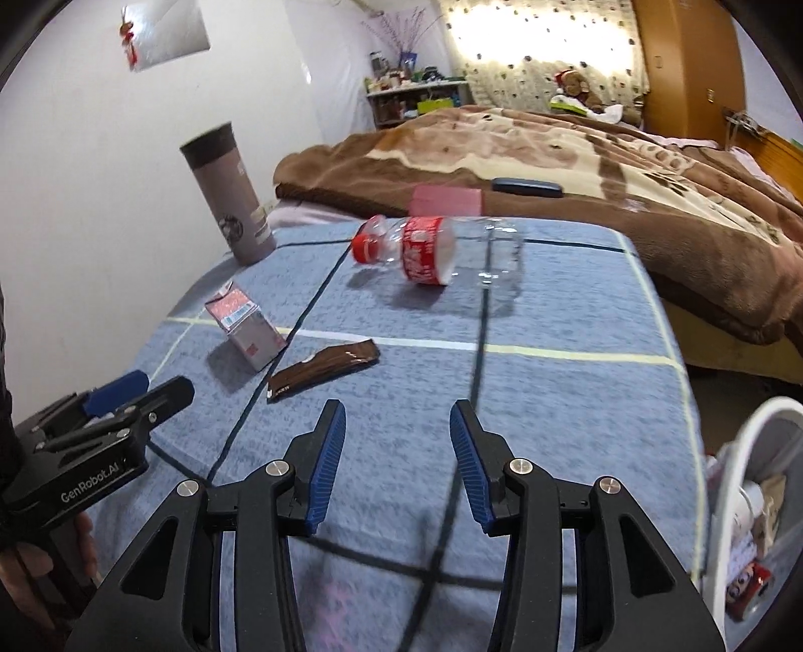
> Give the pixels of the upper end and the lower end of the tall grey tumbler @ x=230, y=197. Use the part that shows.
x=205, y=132 and x=258, y=261
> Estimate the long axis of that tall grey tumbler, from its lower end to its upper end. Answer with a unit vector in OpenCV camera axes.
x=-0.15, y=-0.70, z=-0.70
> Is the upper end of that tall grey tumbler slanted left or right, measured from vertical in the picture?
Left
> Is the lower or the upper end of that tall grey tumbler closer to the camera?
Upper
